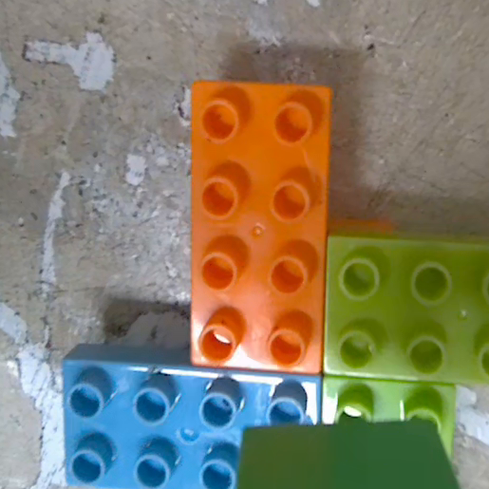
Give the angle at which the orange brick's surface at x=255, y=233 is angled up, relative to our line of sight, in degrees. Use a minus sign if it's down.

-14

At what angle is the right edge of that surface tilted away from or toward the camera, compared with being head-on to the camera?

Toward by 11 degrees.

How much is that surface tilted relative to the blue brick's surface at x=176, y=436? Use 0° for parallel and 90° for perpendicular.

0 degrees.

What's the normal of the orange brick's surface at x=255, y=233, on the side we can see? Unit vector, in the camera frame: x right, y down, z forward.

[-0.20, 0.26, -0.95]

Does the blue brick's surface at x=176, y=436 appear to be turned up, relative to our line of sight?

No.

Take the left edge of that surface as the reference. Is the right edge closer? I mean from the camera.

Yes.

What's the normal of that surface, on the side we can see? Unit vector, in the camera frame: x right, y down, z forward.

[-0.20, 0.25, -0.95]

